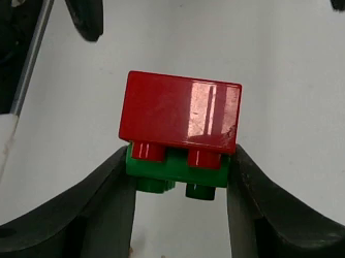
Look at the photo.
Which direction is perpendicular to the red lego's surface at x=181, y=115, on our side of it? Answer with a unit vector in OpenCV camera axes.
x=-0.09, y=-0.11, z=-0.99

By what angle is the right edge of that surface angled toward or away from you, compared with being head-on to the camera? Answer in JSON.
{"direction": "toward", "degrees": 4}

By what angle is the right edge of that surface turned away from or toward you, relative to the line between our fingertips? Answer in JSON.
{"direction": "toward", "degrees": 1}

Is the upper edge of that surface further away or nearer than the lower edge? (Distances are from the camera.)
further away

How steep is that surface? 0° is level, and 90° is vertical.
23 degrees

